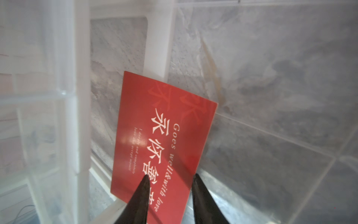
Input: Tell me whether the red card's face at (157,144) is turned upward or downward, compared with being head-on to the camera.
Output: down
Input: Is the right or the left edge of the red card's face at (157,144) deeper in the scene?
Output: left
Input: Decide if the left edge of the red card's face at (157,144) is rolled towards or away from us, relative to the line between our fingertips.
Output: away
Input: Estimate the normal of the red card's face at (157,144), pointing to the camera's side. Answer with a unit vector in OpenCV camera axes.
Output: [-0.41, 0.16, -0.90]
